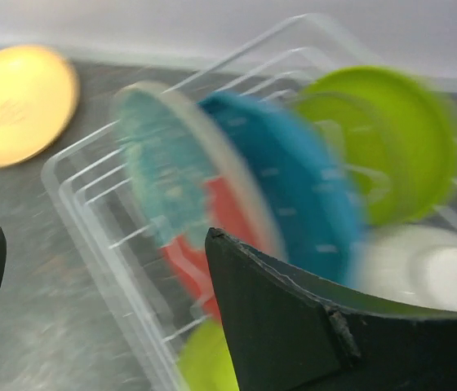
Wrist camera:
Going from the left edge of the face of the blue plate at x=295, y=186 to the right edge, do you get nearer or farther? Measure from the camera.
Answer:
nearer
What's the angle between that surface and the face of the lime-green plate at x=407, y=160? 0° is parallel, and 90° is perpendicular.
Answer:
34 deg
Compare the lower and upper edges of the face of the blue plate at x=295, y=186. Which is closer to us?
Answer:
the upper edge
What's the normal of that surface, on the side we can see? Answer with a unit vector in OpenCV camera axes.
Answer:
x=-0.75, y=0.44, z=-0.49
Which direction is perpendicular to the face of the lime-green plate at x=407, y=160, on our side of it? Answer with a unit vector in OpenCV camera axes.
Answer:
x=-0.41, y=0.19, z=-0.89
